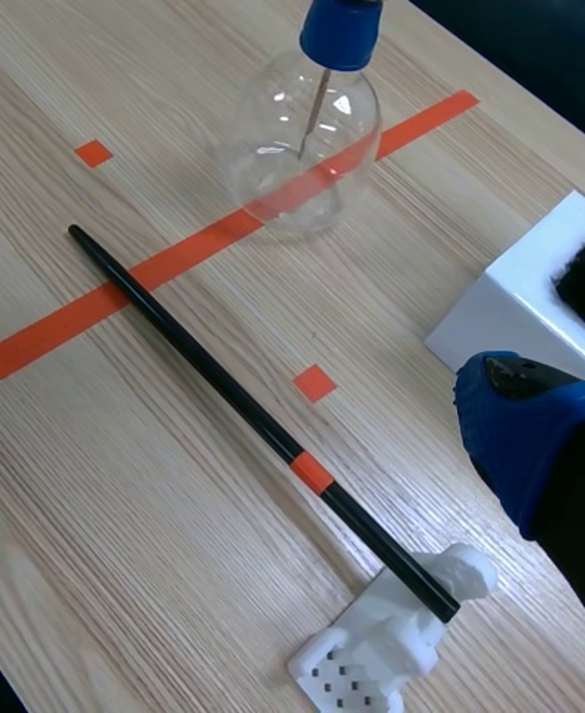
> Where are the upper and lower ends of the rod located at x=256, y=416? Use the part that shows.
x=70, y=226 and x=452, y=616
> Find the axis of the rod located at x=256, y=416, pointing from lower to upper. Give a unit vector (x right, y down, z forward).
(-0.69, -0.65, 0.31)
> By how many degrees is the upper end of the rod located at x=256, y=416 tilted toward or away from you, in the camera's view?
20° away
